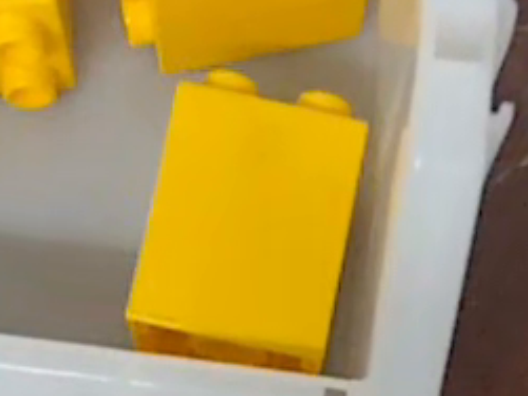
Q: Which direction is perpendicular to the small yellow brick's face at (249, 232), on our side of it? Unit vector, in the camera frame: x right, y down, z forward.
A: (0.00, -0.36, -0.93)
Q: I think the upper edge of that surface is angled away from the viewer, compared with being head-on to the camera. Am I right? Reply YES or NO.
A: YES
